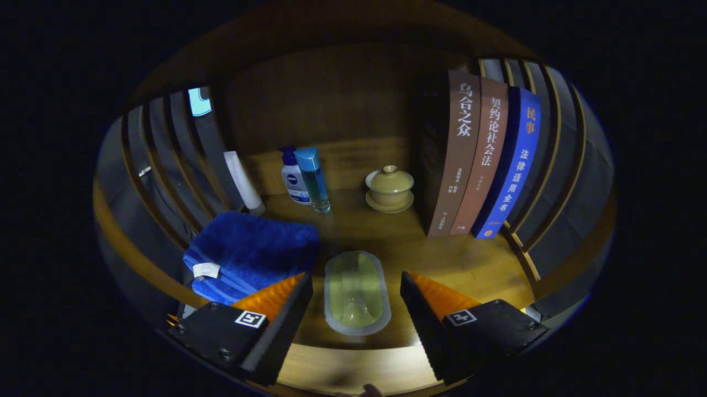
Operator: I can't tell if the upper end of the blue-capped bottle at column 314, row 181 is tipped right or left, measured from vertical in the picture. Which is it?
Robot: left
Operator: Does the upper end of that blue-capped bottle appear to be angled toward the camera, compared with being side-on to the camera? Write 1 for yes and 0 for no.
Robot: 1
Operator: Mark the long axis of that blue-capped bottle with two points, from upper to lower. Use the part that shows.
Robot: column 305, row 148 and column 324, row 213
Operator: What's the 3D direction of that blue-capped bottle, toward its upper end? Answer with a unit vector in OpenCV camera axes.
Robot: [-0.08, -0.76, -0.64]
